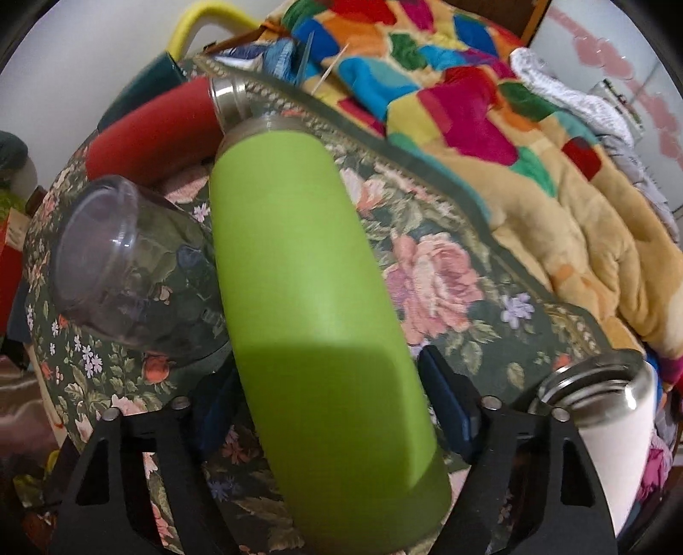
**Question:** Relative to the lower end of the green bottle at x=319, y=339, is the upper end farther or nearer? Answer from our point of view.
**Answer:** Farther

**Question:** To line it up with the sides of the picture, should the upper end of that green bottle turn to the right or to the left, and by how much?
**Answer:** Turn it 18 degrees right

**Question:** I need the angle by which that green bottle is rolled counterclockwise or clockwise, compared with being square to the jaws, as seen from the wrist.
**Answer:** 21 degrees CCW

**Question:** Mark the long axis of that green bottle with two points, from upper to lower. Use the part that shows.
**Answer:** x=255, y=118 and x=397, y=550

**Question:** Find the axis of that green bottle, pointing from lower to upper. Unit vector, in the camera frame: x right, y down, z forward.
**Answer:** (-0.32, -0.91, 0.27)

